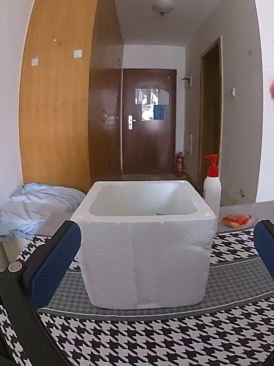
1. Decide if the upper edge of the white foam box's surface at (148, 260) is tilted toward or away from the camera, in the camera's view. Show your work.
Normal (right, down, forward): [0.00, 0.28, -0.96]
Result: Toward the camera.
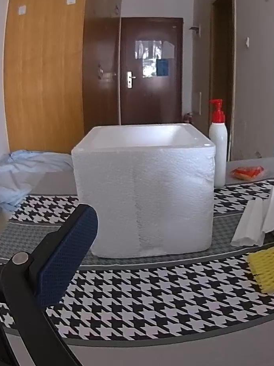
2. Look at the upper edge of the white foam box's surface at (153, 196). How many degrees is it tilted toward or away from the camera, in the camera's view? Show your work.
Normal (right, down, forward): [0.01, 0.39, -0.92]
Result: Toward the camera by 26 degrees.
